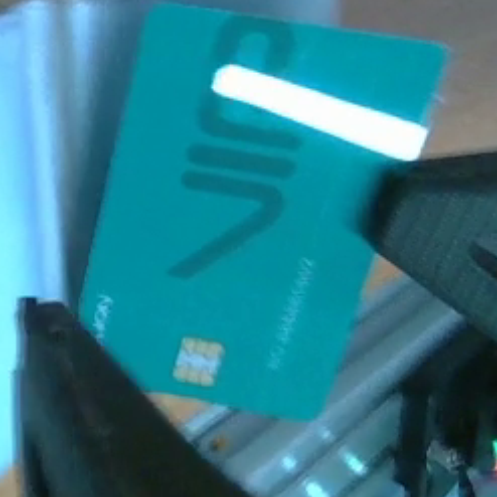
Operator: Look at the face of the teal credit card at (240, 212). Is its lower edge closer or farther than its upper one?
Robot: Farther.
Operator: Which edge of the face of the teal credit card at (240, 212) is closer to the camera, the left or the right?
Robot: Left.
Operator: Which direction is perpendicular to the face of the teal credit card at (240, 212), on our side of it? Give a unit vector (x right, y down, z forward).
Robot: [0.21, 0.49, -0.85]
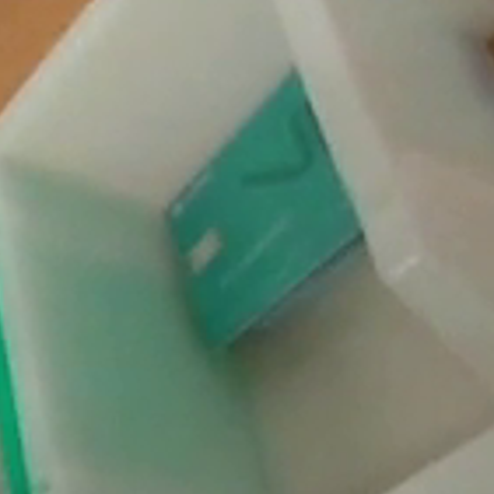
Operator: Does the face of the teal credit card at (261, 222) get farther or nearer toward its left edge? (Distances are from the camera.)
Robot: Farther.
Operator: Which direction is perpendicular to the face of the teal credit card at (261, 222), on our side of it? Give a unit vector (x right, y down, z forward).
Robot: [-0.73, -0.26, -0.63]
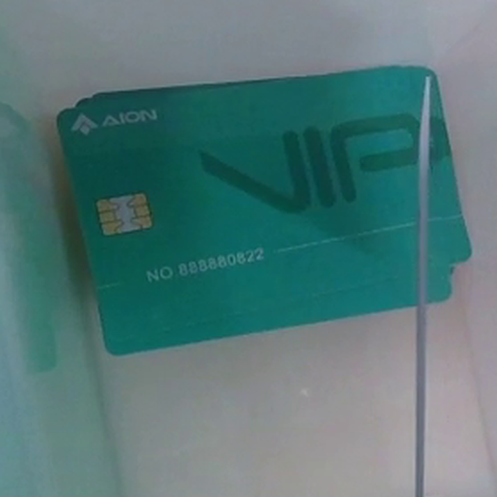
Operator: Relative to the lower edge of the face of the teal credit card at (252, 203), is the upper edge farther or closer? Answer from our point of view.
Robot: Farther.
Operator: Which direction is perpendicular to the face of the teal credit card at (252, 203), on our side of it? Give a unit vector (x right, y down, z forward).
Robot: [0.09, -0.11, -0.99]
